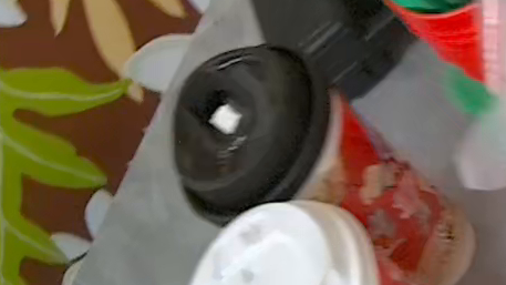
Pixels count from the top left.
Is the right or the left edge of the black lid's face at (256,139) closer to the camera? the right edge
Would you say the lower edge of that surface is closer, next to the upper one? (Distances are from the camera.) yep
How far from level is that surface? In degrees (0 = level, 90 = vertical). 3 degrees
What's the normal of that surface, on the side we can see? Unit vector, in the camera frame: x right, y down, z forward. (-0.65, -0.42, -0.63)
